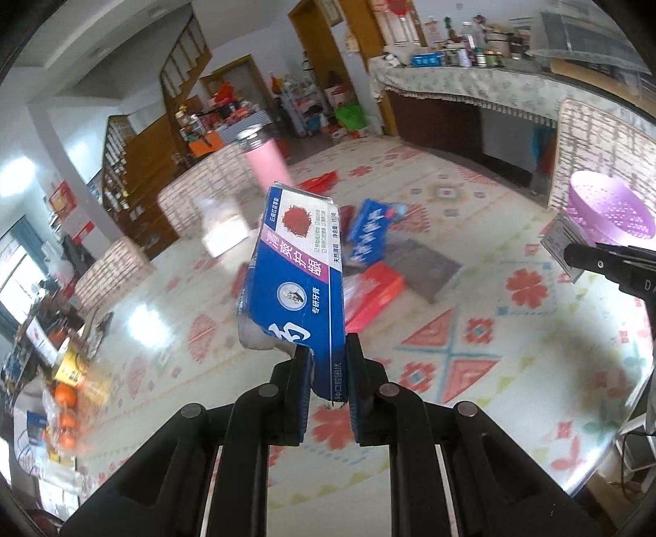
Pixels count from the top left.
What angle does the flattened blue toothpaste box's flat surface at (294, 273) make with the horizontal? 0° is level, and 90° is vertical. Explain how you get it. Normal (right, down, forward): x=0.37, y=-0.58, z=-0.73
Up: x=-0.34, y=-0.66, z=-0.67
Result: 42 deg.
